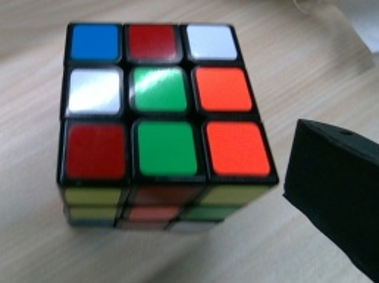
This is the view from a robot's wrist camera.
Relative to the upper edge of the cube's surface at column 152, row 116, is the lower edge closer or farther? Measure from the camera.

Closer.

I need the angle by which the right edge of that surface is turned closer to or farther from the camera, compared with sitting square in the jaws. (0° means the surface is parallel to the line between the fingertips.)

0°.

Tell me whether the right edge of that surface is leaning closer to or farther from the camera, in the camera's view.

Farther.

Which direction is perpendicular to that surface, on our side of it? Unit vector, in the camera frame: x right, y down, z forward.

[0.24, -0.44, -0.87]

